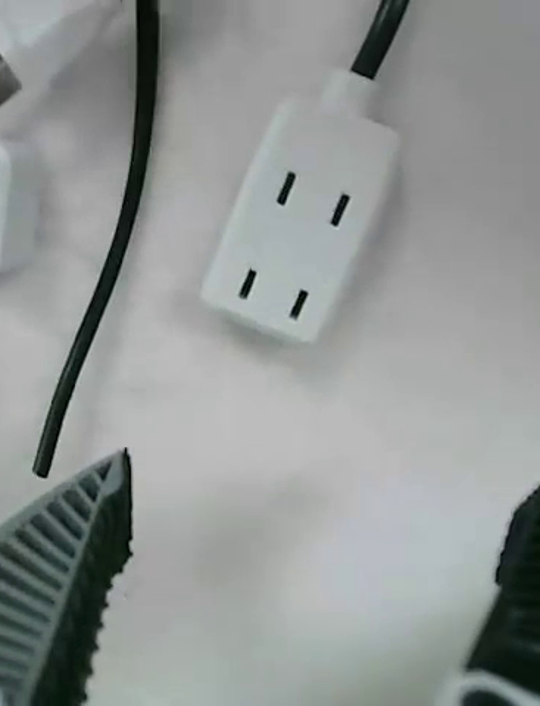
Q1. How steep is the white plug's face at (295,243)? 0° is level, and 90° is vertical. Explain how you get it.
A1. Normal (right, down, forward): [-0.04, 0.24, -0.97]
Up: [-0.04, 0.29, -0.95]
Result: 3°

